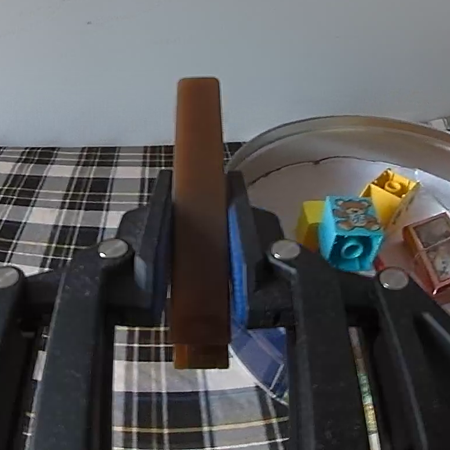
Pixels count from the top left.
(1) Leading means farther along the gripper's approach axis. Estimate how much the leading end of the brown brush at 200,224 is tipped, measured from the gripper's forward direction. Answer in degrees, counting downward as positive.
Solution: -37
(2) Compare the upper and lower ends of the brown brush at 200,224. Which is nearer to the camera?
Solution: lower
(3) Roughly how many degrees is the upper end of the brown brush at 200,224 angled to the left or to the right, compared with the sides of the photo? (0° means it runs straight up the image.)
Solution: left by 1°
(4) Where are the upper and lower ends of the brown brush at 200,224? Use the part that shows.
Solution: 196,78 and 203,368
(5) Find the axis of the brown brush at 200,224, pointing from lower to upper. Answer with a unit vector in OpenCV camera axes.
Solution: (-0.05, -0.96, 0.28)
